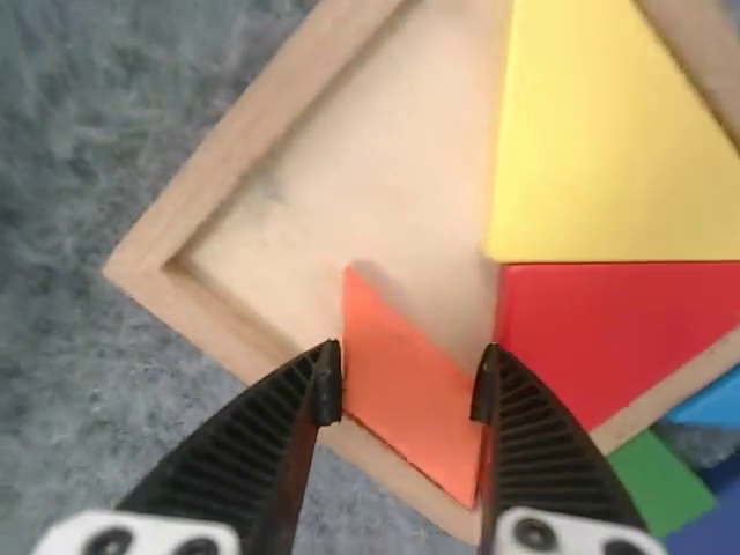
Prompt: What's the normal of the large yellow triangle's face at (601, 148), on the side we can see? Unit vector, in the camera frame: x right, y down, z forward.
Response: [0.01, 0.35, -0.94]

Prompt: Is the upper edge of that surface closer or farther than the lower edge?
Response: closer

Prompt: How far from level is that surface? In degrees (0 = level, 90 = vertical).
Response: 2°

